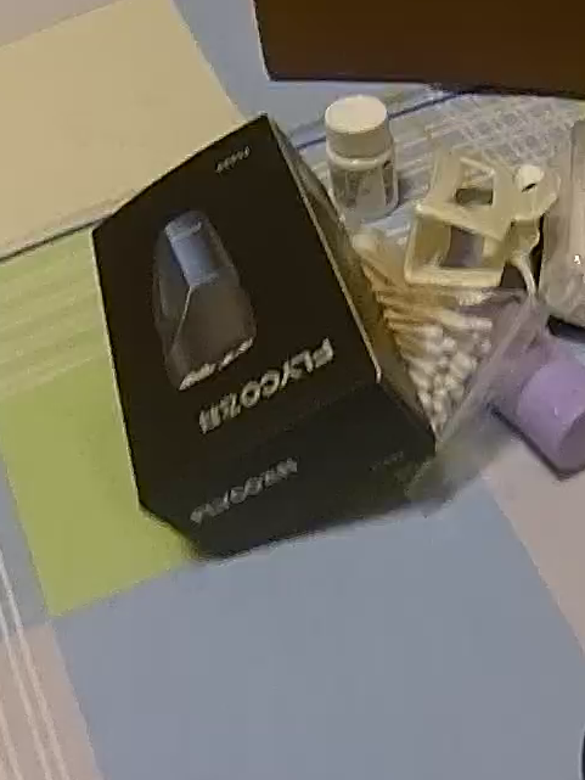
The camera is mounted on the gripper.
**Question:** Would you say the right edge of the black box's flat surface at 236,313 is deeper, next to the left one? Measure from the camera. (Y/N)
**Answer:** N

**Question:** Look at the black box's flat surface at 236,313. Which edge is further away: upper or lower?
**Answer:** Upper.

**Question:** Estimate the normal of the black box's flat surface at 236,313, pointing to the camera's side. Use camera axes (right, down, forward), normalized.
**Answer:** x=-0.50, y=-0.40, z=-0.77

